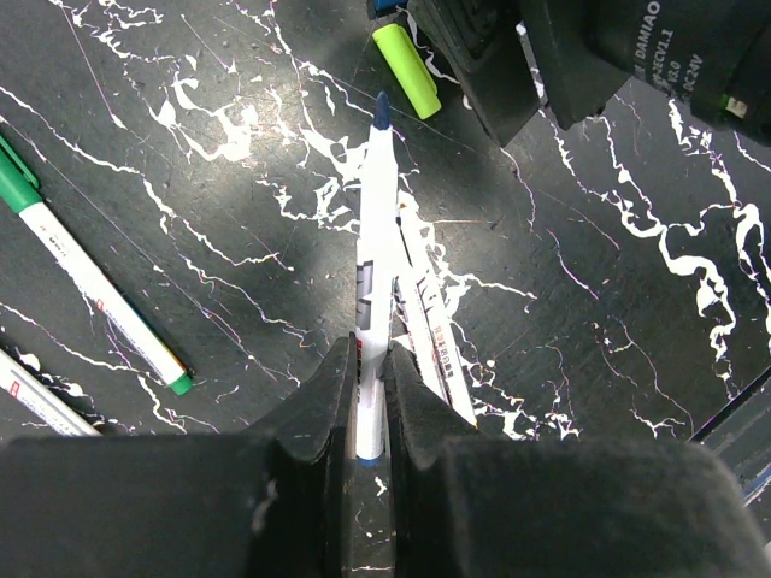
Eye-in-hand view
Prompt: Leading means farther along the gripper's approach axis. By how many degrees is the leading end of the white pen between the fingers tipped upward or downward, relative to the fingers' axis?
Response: upward by 73°

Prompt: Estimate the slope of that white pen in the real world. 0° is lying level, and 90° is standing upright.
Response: 19°

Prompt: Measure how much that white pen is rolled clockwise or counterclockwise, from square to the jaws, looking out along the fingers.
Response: clockwise by 2°

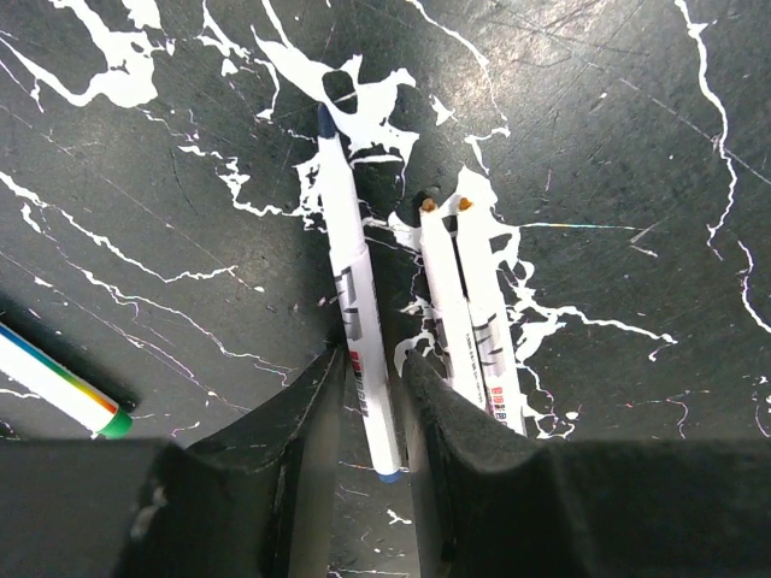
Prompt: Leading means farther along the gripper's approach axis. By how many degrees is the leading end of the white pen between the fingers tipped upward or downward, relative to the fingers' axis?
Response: upward by 70°

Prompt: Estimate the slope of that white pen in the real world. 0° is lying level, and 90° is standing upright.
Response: 7°

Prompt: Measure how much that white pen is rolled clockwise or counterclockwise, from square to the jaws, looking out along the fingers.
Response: counterclockwise by 8°

